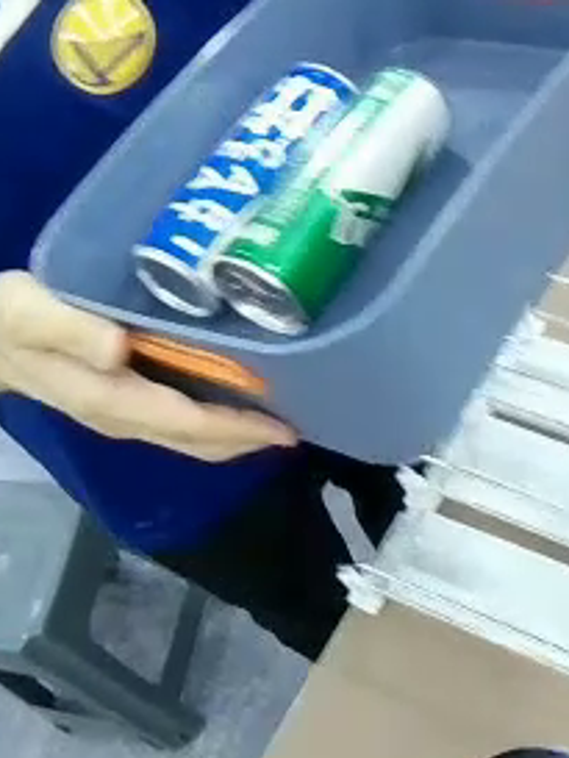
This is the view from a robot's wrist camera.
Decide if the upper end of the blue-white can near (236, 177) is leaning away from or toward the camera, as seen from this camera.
Away from the camera
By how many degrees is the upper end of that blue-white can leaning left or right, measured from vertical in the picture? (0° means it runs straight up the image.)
39° right
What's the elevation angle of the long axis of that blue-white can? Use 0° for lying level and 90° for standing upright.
3°
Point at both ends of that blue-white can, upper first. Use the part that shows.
(330, 65) and (147, 293)
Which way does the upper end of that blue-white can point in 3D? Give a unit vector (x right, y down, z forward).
[0.53, -0.81, 0.24]
